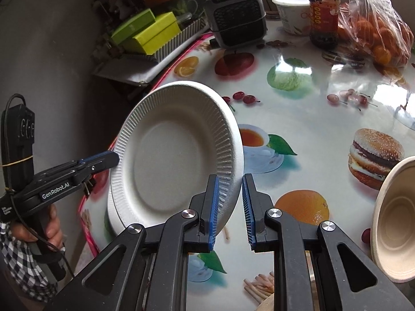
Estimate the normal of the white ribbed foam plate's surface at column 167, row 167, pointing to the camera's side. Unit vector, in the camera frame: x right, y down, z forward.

x=-0.46, y=-0.19, z=-0.87

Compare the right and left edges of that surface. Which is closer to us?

The right edge

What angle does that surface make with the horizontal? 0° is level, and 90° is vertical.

14°

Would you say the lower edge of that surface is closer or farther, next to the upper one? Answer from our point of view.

Closer

